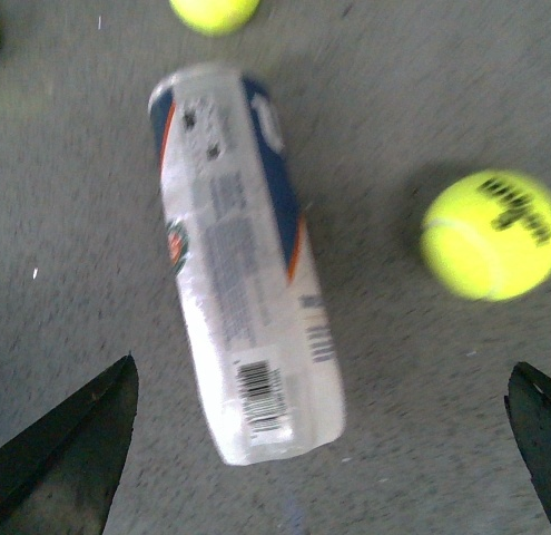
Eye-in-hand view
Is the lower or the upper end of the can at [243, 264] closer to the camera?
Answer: Lower.
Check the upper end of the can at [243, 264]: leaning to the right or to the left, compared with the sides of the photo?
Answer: Left.
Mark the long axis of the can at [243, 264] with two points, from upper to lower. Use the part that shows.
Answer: [202, 65] and [284, 458]
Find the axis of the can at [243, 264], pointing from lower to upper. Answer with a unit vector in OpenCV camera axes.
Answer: [-0.21, -0.95, 0.21]
